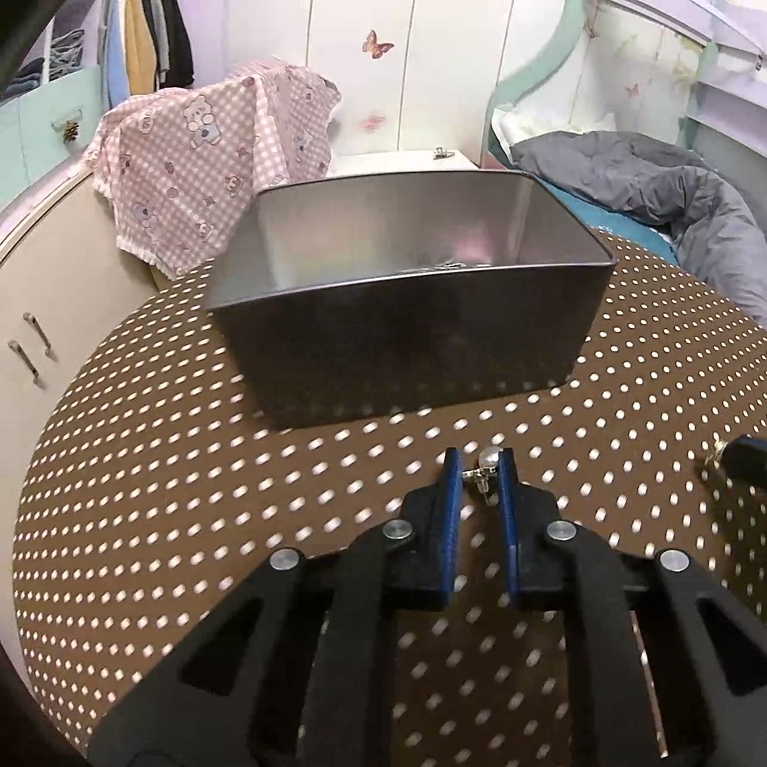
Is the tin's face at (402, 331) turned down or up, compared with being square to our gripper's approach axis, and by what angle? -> 35° down
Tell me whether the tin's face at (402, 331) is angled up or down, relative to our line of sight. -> down
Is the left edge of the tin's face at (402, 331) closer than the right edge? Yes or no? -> yes
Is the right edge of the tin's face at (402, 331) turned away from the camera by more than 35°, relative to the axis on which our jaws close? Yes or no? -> no
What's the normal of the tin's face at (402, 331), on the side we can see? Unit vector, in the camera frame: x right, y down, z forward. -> (0.11, 0.77, -0.63)
